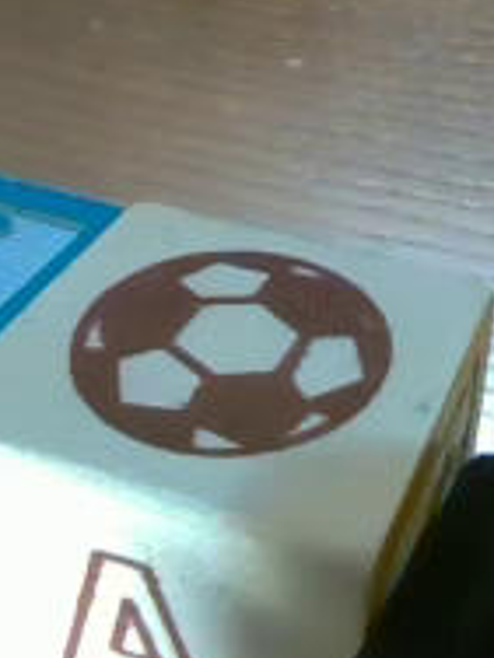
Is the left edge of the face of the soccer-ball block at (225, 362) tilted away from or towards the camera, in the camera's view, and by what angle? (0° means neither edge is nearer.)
away from the camera by 1 deg
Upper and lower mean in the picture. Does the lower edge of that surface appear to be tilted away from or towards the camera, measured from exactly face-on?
towards the camera
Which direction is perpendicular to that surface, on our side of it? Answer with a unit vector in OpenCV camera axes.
x=0.00, y=-0.78, z=-0.63
